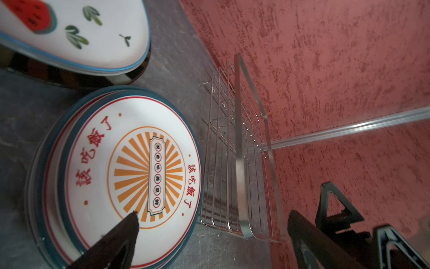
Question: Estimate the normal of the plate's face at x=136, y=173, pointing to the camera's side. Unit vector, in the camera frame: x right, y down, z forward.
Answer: x=0.88, y=-0.23, z=-0.41

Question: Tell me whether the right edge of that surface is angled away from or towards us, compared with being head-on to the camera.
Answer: away from us

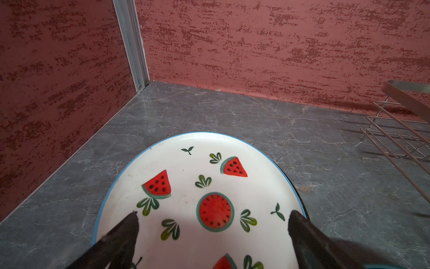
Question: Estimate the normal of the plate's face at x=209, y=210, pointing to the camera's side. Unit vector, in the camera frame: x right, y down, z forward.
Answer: x=0.11, y=-0.75, z=-0.65

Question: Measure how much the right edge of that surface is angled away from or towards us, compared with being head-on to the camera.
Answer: away from us by 5 deg

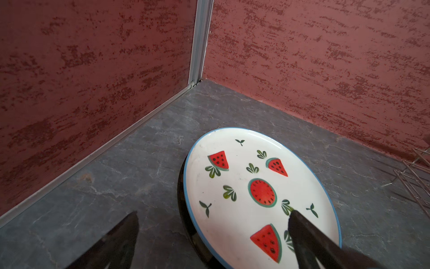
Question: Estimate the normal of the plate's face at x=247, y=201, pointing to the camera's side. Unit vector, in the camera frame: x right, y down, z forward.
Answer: x=0.28, y=-0.74, z=-0.62

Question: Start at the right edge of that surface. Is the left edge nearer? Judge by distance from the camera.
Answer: yes

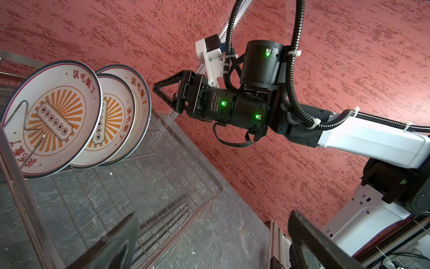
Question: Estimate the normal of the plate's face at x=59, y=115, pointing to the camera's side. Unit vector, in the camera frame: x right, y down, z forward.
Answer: x=-0.11, y=-0.25, z=-0.96

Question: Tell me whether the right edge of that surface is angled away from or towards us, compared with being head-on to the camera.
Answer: towards us

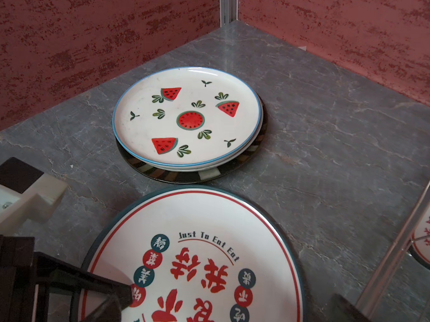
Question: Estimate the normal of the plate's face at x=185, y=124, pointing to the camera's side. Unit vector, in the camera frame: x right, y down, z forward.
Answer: x=-0.01, y=-0.66, z=-0.75

